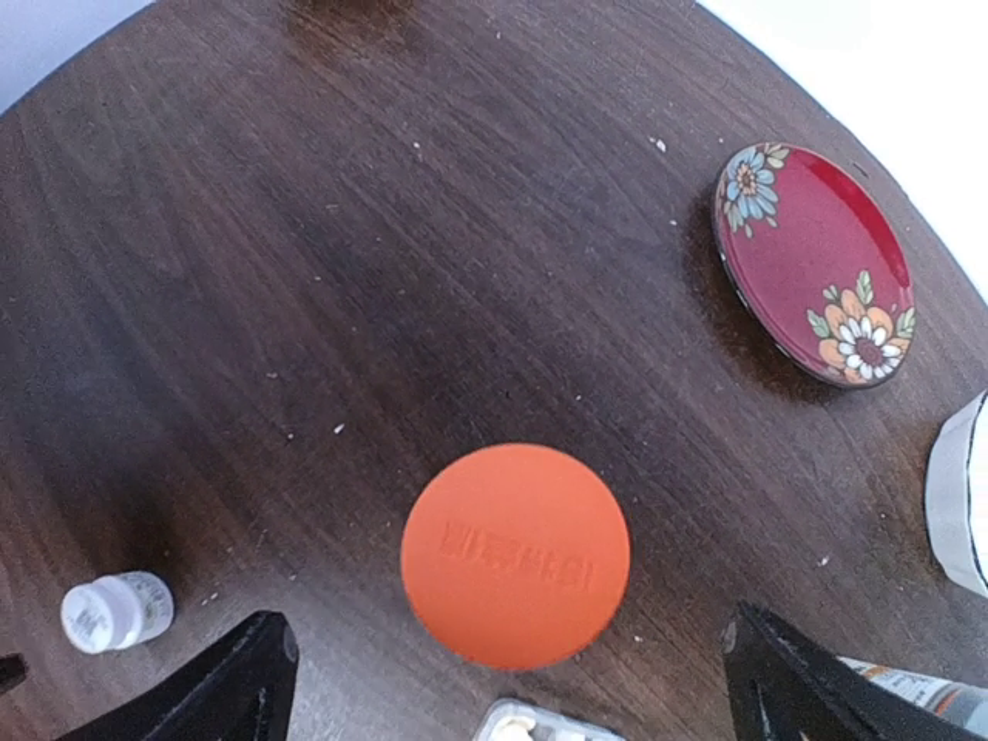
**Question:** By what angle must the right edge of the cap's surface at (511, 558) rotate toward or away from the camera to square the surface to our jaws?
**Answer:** Turn it toward the camera by 7°

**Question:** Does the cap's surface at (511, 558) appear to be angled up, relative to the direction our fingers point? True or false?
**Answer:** True

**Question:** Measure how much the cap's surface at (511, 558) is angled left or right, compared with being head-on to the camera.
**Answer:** Right by 7°

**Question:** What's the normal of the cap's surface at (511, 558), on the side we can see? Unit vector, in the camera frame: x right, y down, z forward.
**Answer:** [0.09, -0.25, -0.96]

